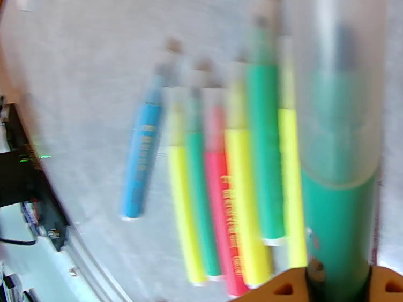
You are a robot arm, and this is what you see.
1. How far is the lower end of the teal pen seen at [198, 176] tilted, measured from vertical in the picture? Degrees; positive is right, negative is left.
5
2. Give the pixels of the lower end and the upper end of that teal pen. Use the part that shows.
[212, 280] and [193, 69]
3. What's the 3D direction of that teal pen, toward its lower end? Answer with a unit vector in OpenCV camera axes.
(0.06, 1.00, 0.05)
